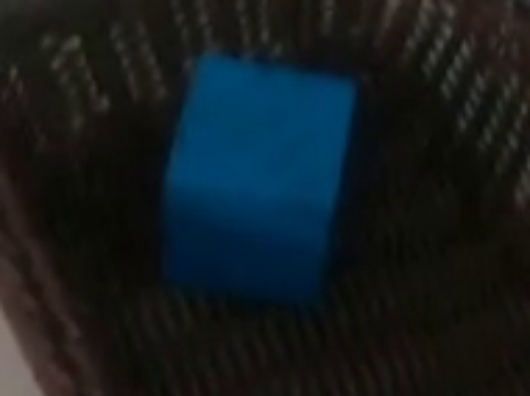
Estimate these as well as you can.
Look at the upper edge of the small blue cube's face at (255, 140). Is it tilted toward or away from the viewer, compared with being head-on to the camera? away
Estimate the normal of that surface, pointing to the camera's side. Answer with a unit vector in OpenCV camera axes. (0.09, -0.59, -0.80)
